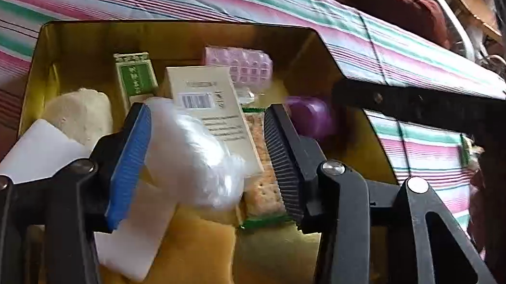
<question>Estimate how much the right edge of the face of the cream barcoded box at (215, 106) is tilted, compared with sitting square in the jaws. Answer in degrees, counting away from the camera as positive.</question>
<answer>14</answer>
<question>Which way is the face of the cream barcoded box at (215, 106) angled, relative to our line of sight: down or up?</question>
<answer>up</answer>
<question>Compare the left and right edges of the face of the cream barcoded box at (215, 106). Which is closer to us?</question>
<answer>left</answer>
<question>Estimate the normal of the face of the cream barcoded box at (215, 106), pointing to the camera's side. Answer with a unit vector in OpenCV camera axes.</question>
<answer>[0.37, -0.46, -0.81]</answer>
